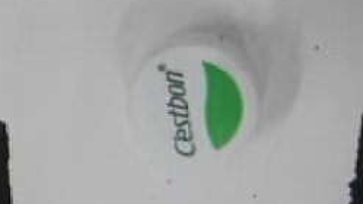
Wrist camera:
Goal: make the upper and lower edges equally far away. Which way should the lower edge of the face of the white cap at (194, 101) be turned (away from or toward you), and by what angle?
Turn it toward me by 20°.
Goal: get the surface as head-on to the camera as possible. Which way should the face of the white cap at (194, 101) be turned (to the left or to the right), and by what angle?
Turn it right by 8°.
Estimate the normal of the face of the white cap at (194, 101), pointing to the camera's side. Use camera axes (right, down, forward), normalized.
(-0.15, 0.34, -0.93)
